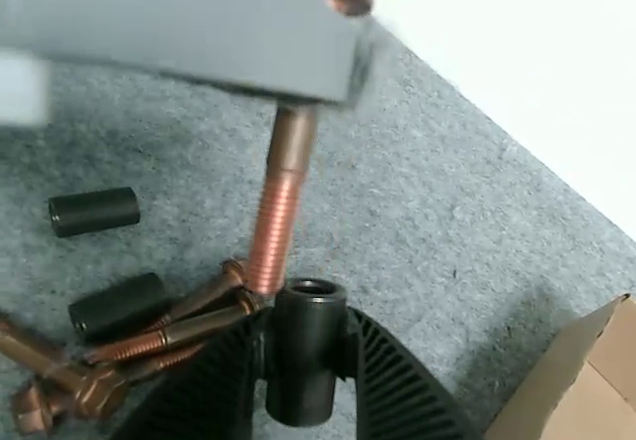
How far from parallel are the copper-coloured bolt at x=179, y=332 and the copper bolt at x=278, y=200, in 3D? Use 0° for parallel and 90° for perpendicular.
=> 76°
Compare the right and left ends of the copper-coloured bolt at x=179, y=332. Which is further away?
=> the right end
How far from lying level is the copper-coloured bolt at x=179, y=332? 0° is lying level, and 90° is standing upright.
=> 2°
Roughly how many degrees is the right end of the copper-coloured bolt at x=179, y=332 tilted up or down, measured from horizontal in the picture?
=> 19° up
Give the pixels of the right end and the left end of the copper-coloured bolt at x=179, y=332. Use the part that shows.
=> x=261, y=305 and x=86, y=363
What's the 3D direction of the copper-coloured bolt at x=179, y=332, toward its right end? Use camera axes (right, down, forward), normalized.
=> x=0.78, y=-0.17, z=0.61
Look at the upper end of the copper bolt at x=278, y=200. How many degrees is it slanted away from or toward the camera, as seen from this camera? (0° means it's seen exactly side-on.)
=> 8° toward the camera
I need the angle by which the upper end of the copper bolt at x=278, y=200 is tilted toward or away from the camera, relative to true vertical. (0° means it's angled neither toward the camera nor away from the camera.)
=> 37° away from the camera
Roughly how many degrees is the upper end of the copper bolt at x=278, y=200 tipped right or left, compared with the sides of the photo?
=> 12° right
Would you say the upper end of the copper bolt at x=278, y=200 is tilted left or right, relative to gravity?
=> left
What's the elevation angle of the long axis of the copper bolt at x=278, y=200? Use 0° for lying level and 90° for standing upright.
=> 51°
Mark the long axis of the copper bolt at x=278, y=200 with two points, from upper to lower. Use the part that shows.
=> x=298, y=103 and x=259, y=294
